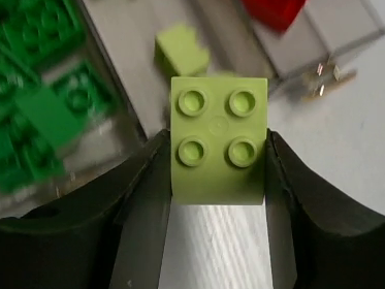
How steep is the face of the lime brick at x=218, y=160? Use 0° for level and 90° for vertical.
24 degrees.
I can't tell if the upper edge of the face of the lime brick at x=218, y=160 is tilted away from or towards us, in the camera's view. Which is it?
Towards us.
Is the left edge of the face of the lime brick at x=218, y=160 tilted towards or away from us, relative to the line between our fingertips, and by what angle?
4 degrees towards us.
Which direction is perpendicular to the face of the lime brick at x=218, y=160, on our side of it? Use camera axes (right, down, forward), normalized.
x=-0.04, y=0.22, z=-0.98
